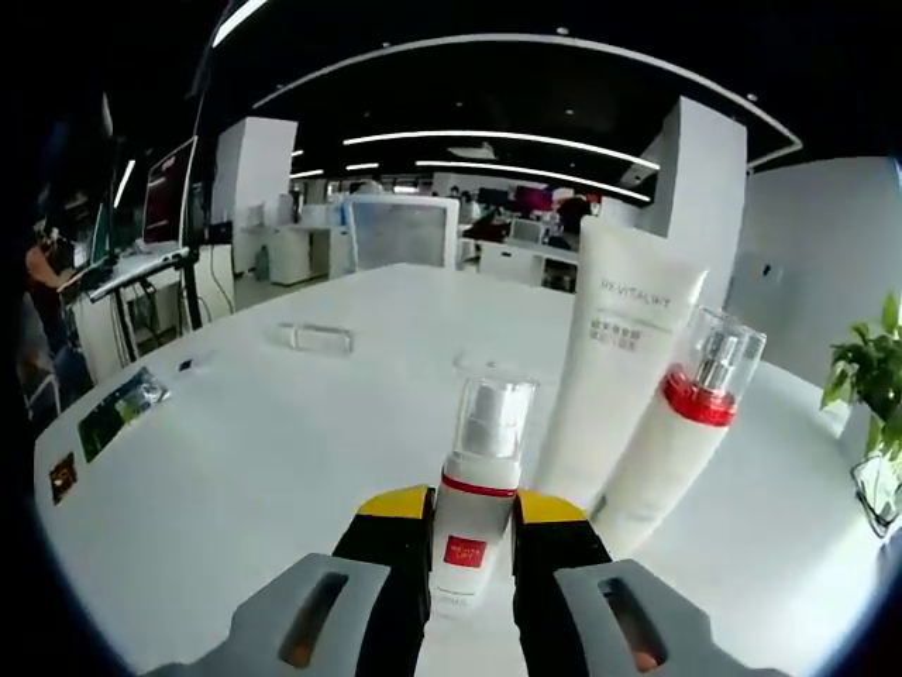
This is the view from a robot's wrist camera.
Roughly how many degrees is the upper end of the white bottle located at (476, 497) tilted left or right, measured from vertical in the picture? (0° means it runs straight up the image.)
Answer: right by 12 deg
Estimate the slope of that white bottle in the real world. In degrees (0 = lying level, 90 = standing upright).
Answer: 66 deg
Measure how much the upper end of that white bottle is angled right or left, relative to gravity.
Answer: left by 3 deg
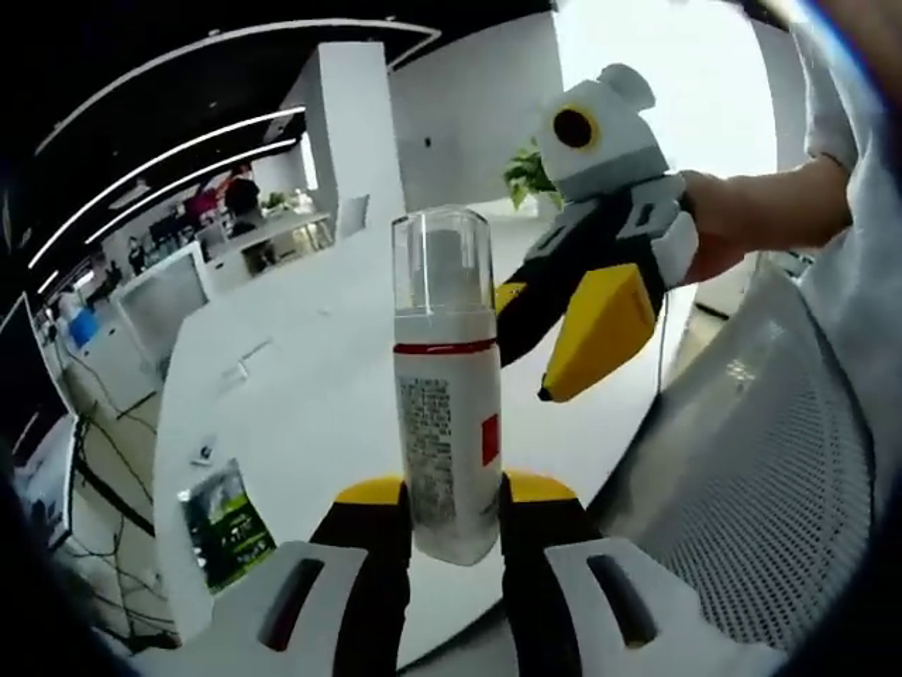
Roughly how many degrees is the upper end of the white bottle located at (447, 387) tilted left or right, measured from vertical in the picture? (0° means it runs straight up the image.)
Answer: left by 3 deg
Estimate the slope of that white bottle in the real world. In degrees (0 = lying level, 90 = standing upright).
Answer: 57 deg
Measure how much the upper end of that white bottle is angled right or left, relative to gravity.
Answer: right by 8 deg
